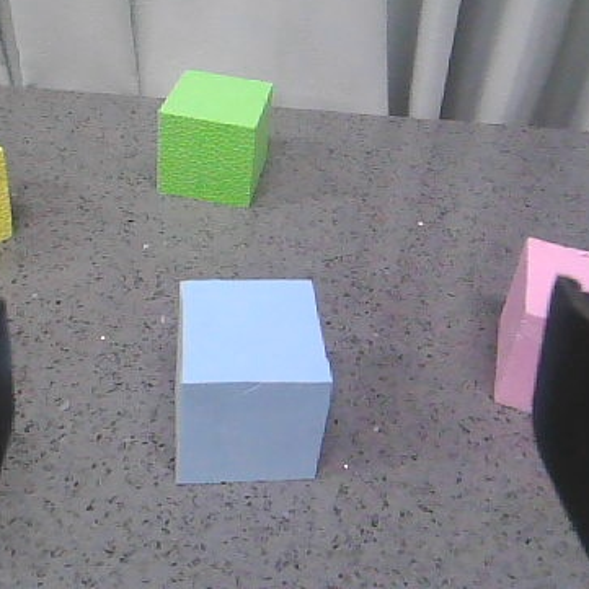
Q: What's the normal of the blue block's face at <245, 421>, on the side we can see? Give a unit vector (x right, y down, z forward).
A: x=0.11, y=0.68, z=-0.72
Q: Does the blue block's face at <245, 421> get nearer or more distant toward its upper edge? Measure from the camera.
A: Nearer
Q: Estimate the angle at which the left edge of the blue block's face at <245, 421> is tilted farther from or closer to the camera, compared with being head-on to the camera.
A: 6 degrees closer
